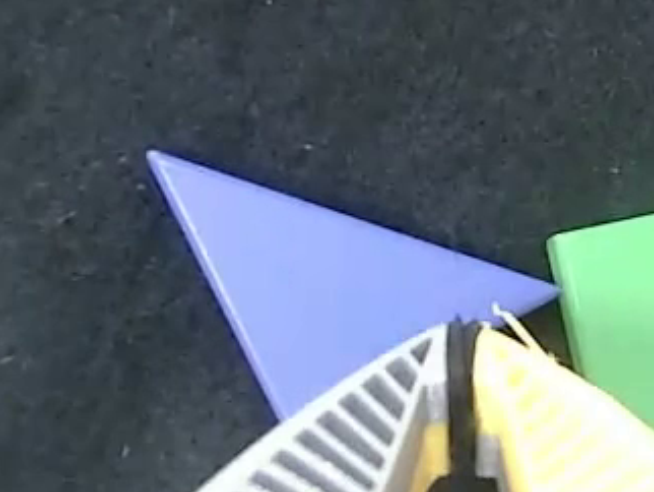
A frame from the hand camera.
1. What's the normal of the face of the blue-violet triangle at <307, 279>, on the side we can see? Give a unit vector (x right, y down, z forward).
[-0.05, -0.10, -0.99]
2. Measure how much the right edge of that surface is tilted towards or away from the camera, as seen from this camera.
Towards by 4 deg
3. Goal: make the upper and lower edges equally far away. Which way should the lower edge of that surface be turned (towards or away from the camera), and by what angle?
Turn it away from the camera by 4 deg
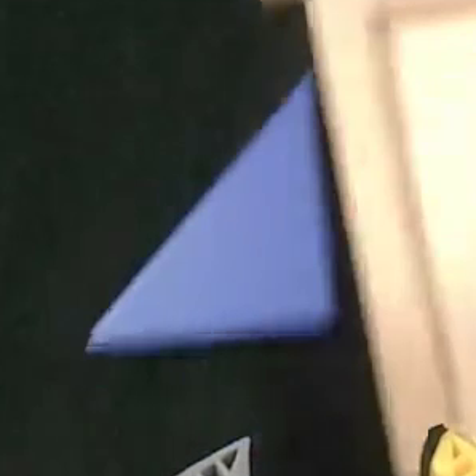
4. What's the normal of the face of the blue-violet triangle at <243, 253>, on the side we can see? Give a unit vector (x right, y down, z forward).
[-0.16, -0.20, -0.96]
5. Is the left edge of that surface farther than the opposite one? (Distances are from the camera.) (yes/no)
Yes
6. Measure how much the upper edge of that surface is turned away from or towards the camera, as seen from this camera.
Away by 11 deg
